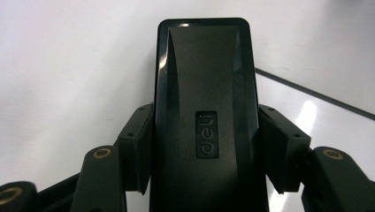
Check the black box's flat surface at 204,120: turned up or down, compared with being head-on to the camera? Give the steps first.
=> Normal (right, down, forward): [-0.02, -0.24, -0.97]
Result: up
